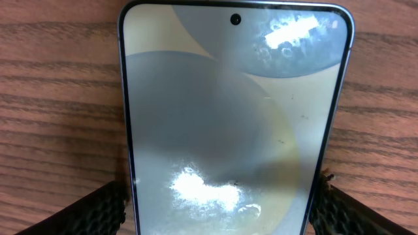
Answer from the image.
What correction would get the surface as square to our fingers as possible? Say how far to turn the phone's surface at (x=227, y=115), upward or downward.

Turn it downward by 7°.

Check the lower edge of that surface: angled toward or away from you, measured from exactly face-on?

Away from me.

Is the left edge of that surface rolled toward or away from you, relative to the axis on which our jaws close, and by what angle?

Away from me by 2°.

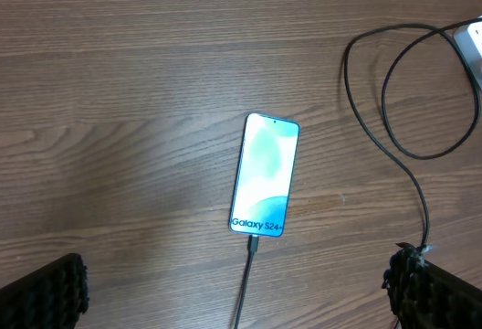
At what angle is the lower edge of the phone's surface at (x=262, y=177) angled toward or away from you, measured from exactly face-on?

Away from me by 3°.

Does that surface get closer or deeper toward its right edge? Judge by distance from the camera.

Deeper.

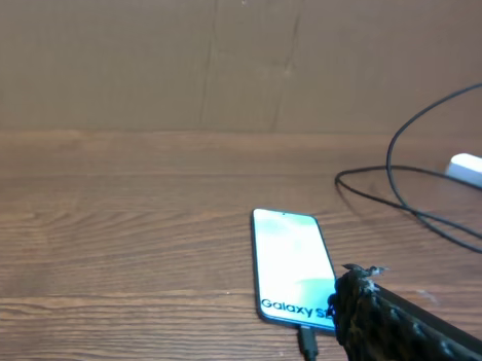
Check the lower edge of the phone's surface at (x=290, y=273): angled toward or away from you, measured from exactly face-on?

Toward me.

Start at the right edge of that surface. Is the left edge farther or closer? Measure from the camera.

Closer.

